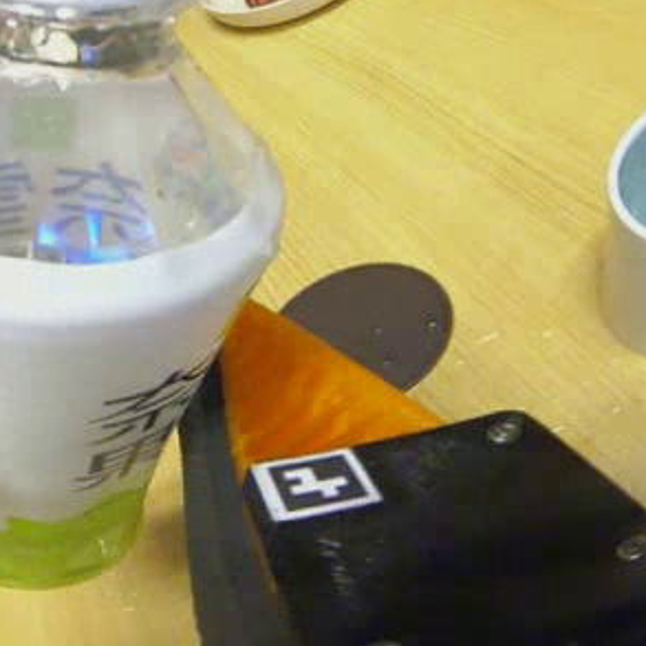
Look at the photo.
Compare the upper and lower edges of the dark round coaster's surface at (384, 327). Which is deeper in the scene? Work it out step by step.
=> Normal (right, down, forward): [-0.33, -0.43, -0.84]
Result: the upper edge
